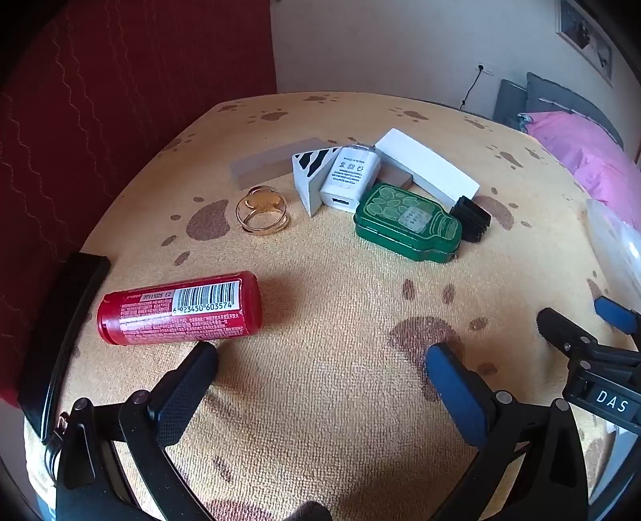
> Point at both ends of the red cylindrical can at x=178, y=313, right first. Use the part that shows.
x=261, y=300 and x=96, y=324
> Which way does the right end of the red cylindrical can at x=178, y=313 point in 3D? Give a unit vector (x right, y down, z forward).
(0.98, -0.16, 0.10)
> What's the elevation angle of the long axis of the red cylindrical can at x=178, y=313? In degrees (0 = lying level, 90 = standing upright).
1°
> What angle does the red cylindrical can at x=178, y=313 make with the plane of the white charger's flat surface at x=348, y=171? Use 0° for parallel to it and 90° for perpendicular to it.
14°
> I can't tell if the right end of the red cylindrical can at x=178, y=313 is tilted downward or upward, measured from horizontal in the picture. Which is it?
upward
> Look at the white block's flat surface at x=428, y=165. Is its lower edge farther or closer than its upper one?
closer
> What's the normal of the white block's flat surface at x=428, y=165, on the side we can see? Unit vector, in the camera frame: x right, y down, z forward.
(-0.23, -0.18, -0.96)
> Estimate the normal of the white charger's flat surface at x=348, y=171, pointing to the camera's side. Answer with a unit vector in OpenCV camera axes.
(-0.21, -0.30, -0.93)
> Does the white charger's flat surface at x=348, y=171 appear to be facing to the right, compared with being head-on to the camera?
no
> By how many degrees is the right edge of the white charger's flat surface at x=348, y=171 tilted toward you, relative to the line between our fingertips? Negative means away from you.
13
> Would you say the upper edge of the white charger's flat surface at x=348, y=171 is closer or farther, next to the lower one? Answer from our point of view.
farther
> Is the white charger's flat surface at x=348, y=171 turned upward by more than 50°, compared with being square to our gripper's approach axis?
no
